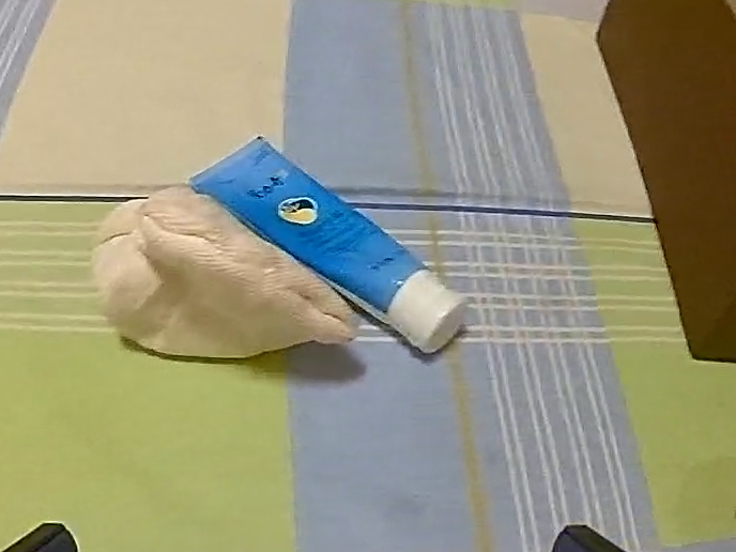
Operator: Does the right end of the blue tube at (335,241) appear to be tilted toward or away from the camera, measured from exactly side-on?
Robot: Toward the camera.
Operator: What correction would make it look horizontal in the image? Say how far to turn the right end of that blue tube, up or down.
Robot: Turn it up by 37 degrees.
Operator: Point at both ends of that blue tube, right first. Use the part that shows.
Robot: (455,335) and (213,149)
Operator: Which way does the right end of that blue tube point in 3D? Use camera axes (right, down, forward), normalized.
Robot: x=0.68, y=0.53, z=-0.51
